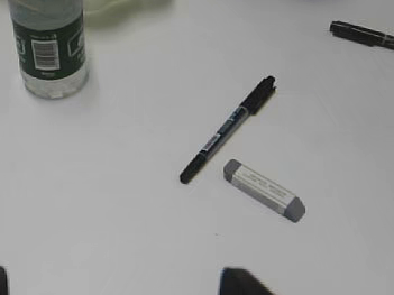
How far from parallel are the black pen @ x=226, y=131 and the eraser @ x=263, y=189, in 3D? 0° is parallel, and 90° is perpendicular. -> 87 degrees.
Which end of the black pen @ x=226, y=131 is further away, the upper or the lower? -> The upper end.
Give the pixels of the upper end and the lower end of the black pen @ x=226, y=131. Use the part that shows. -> x=274, y=78 and x=180, y=181
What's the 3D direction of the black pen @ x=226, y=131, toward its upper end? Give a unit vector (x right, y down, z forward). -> x=0.55, y=-0.60, z=0.58
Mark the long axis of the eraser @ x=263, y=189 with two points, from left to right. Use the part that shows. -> x=225, y=166 and x=303, y=213
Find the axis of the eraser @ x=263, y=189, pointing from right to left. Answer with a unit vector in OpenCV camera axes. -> x=-0.80, y=-0.50, z=0.33
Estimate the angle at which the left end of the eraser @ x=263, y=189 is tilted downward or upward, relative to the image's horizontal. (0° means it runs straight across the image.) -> Upward by 31 degrees.
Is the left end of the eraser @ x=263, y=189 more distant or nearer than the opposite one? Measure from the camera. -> More distant.
